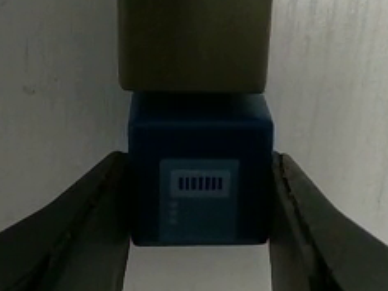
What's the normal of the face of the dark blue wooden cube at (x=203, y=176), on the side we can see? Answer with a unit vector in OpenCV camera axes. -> [0.06, 0.34, -0.94]
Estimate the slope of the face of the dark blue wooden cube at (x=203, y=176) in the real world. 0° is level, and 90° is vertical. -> 4°
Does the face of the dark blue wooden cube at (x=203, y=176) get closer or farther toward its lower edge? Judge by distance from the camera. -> farther
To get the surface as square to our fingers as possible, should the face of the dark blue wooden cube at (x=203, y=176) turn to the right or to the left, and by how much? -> turn it to the left by 8°
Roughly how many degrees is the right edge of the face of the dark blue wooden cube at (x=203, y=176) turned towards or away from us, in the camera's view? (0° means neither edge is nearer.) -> away from us by 5°
